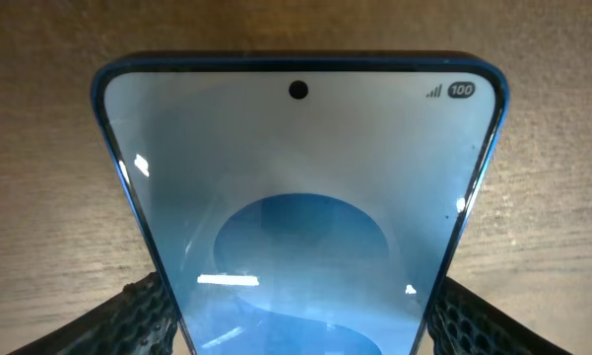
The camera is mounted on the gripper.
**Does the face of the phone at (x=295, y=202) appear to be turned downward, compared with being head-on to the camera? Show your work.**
Normal (right, down, forward): [-0.04, 0.50, -0.87]
Result: Yes

